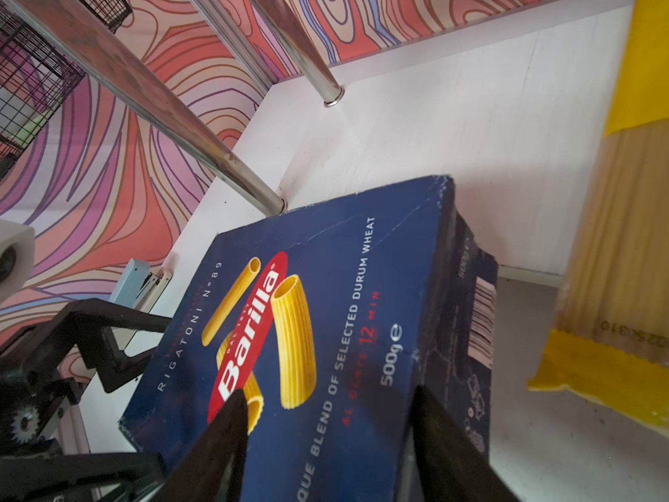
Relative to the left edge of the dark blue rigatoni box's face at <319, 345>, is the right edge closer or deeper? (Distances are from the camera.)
closer

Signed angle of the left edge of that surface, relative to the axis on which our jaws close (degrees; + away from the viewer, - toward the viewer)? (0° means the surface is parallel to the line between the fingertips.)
40

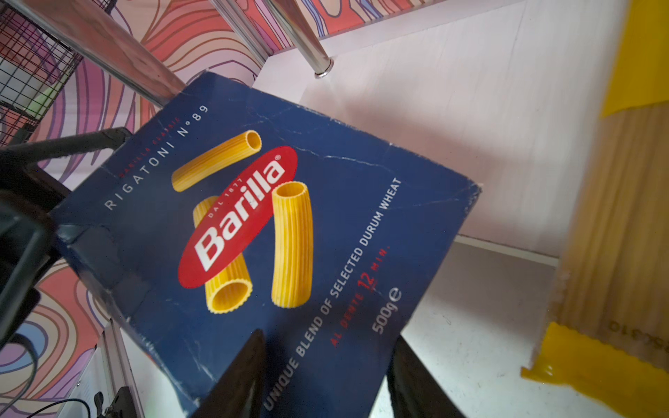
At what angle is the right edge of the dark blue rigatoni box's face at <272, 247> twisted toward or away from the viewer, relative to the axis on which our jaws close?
8° toward the viewer

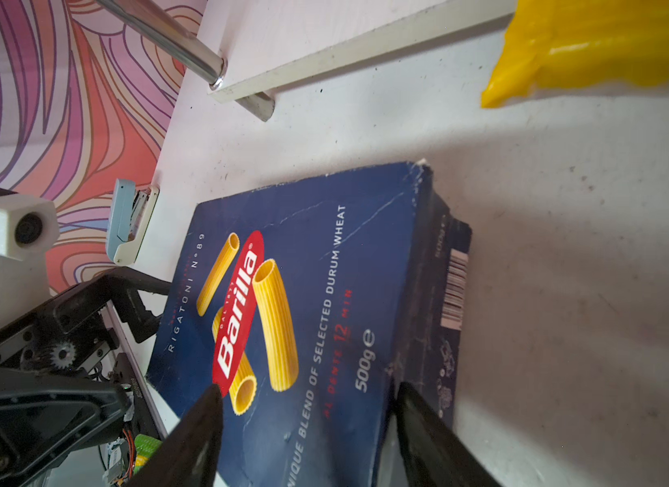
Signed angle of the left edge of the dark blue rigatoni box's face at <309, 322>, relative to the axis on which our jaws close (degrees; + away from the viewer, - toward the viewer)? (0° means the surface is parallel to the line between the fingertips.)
44

